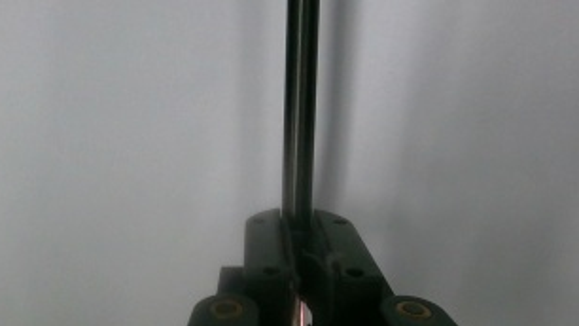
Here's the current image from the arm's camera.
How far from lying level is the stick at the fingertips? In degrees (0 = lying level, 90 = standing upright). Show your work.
Ends: lower (296, 222); upper (302, 0)
Axis, upper to lower (right, down, forward): (-0.01, 0.98, 0.18)
Up: (-0.05, 0.04, -1.00)
Result: 8°
